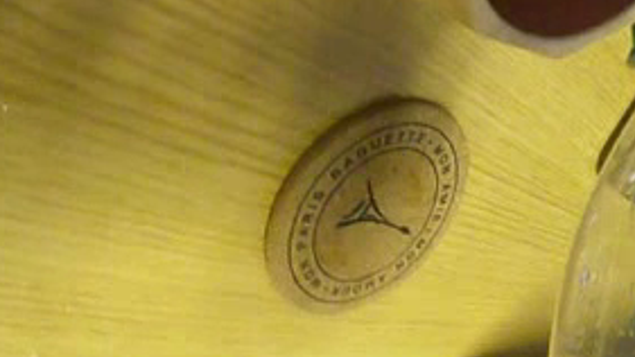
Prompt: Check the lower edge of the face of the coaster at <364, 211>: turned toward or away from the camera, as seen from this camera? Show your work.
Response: Normal (right, down, forward): x=0.61, y=0.36, z=-0.70
Result: away

